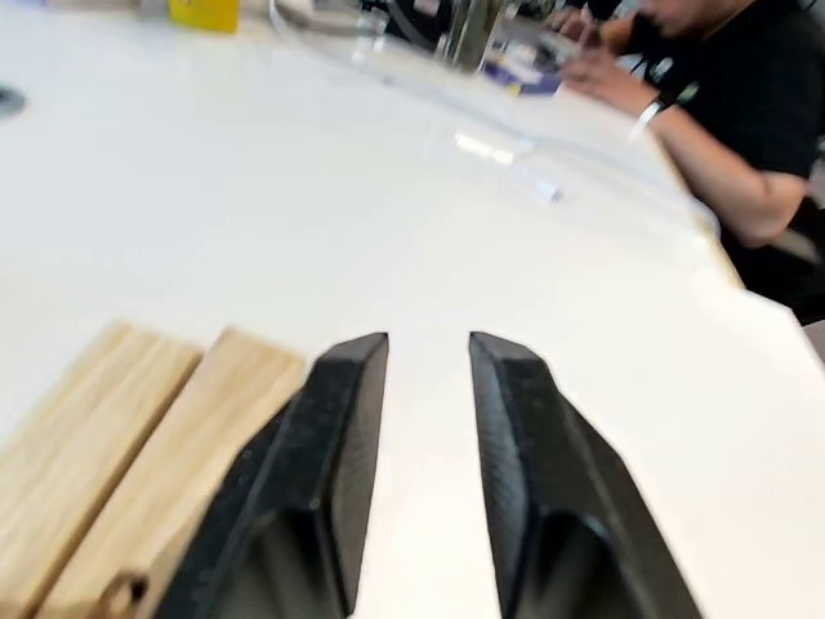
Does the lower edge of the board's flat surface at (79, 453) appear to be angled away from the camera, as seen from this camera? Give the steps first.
Normal (right, down, forward): (0.16, -0.67, -0.72)
Result: No
